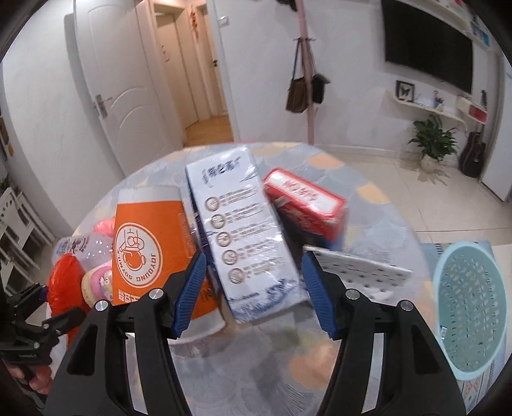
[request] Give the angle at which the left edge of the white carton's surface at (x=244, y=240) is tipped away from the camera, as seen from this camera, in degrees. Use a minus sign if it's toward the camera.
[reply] 5
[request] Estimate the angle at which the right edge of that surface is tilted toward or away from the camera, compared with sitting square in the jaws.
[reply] 2 degrees toward.
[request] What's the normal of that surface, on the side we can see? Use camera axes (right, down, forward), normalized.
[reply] (-0.03, -0.26, -0.97)
